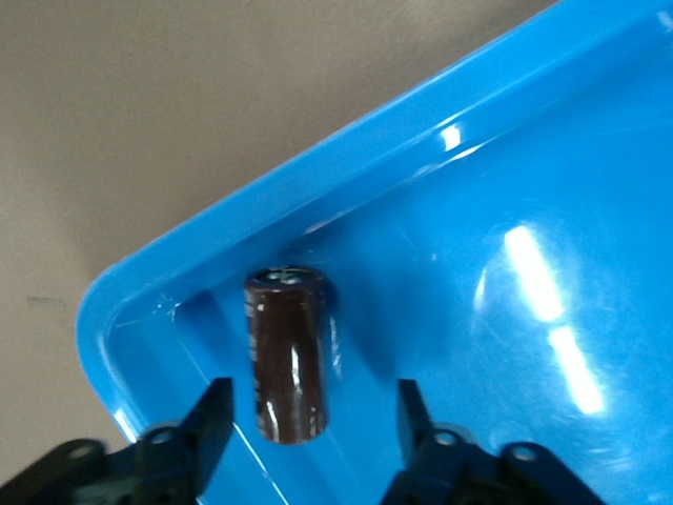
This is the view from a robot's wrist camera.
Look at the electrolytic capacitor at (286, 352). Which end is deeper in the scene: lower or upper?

The lower end.

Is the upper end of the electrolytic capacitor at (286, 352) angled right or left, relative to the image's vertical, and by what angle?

2° left.

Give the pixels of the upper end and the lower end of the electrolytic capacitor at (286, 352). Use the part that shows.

(283, 267) and (290, 445)

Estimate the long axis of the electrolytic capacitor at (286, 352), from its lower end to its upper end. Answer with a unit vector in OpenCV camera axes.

x=-0.01, y=-0.98, z=-0.22

